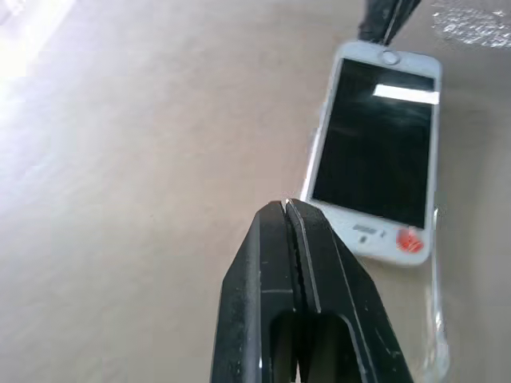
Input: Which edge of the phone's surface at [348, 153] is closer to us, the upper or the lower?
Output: lower
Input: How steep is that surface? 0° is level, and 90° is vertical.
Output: 6°
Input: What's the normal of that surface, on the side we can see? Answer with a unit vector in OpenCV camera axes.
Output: (-0.01, -0.41, -0.91)
